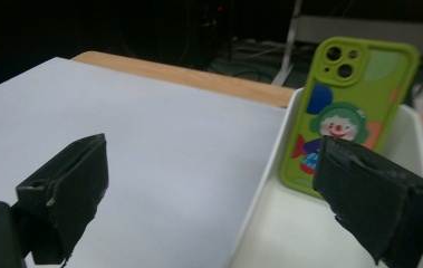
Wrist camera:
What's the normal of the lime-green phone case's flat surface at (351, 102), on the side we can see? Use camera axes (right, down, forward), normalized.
[-0.33, 0.20, -0.92]
